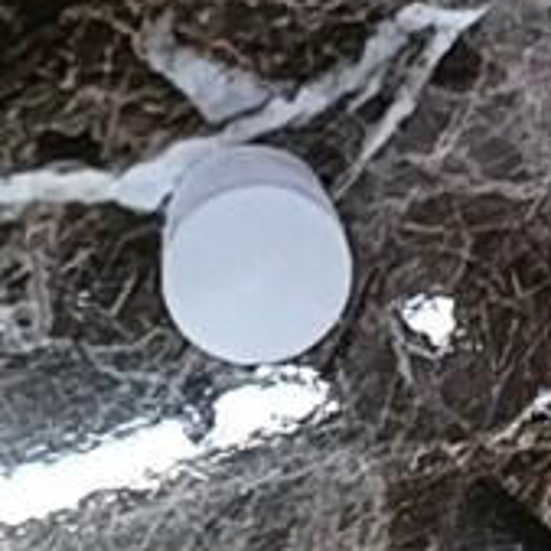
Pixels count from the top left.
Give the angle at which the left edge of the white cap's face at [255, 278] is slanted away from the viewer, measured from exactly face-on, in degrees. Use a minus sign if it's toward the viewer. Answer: -3
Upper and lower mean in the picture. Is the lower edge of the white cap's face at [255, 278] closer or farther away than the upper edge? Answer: Farther away
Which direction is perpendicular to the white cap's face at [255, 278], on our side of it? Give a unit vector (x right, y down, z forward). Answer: x=0.06, y=0.26, z=-0.96
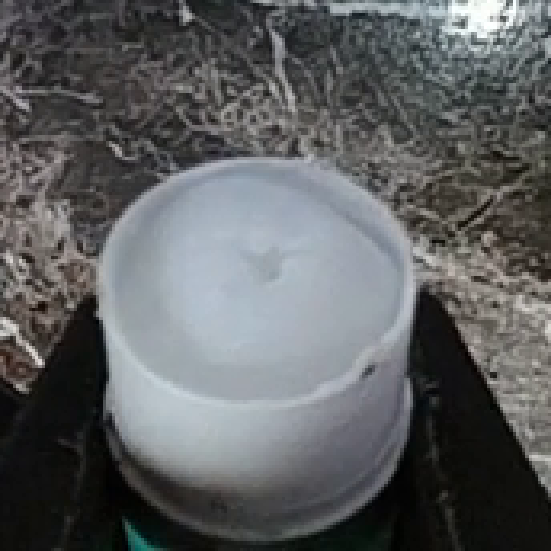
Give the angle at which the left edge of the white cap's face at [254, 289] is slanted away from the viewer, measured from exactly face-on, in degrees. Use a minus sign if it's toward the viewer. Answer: 3
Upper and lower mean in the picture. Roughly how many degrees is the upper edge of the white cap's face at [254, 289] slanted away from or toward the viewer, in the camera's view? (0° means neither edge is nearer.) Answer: 21° away
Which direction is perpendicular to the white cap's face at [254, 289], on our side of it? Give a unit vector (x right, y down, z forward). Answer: x=-0.03, y=-0.37, z=-0.93
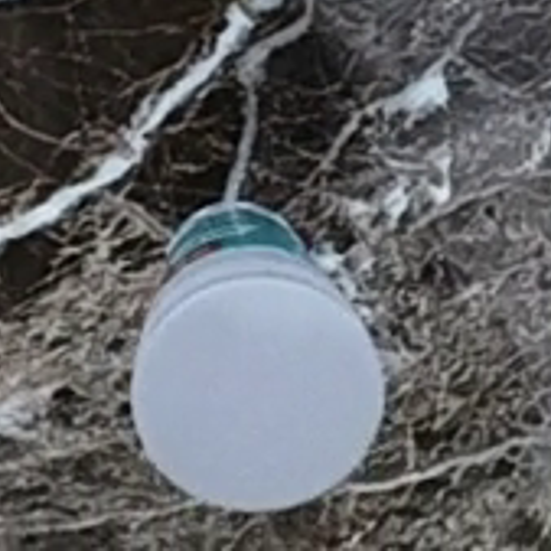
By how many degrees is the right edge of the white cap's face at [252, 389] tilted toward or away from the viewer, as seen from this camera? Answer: 2° away
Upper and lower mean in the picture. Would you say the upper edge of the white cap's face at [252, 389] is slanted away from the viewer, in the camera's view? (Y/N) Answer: N
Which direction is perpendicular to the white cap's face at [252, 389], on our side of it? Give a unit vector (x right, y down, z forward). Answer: x=0.05, y=0.12, z=-0.99
